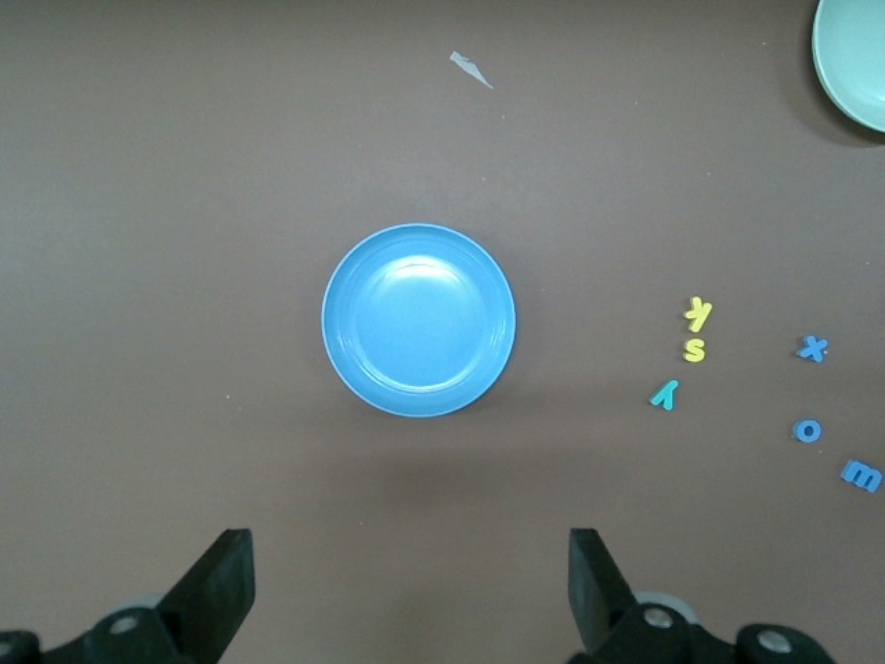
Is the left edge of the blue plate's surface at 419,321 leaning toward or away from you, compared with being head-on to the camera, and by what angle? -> away by 4 degrees
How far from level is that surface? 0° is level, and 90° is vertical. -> 0 degrees
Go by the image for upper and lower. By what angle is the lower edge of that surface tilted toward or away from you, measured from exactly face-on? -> away by 4 degrees
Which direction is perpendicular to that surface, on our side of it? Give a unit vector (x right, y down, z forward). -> (-0.03, 0.09, -1.00)
